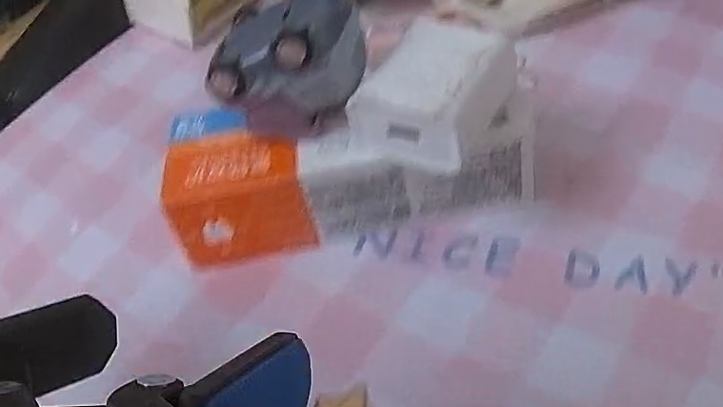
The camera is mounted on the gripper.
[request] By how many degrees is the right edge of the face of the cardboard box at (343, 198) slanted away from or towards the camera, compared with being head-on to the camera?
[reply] 5 degrees away
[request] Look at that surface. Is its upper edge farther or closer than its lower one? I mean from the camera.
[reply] closer
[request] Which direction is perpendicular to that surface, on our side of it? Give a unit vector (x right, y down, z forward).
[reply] x=0.09, y=0.69, z=-0.72
